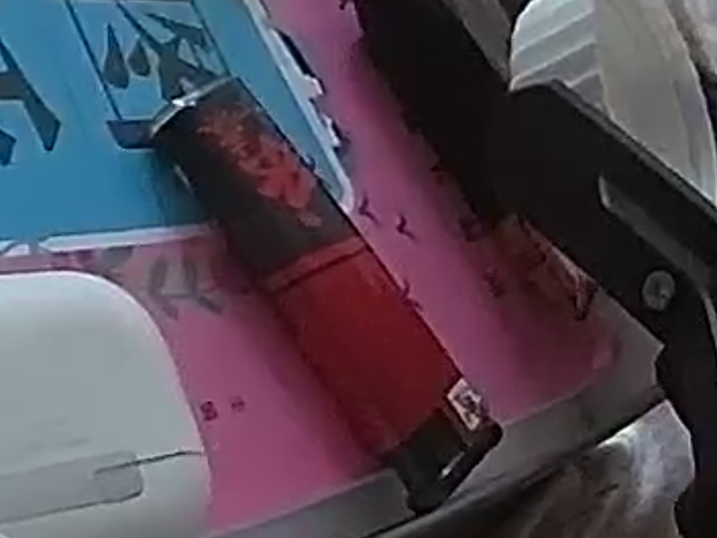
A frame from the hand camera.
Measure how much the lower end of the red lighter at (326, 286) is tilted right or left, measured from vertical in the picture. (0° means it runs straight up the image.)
34 deg right
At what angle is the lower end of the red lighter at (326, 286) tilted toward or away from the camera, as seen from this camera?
0 deg
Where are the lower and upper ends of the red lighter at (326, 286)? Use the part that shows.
(454, 487) and (185, 89)
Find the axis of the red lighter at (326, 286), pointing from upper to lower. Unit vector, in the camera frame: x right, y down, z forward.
[0.60, 0.80, 0.01]
